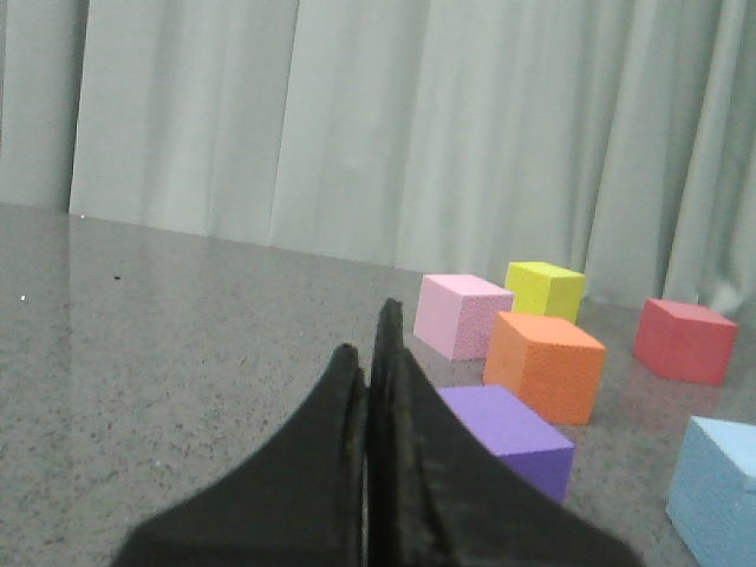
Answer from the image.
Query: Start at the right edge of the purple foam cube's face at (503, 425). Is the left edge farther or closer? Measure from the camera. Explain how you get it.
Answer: Normal (right, down, forward): [0.14, -0.95, -0.27]
Result: closer
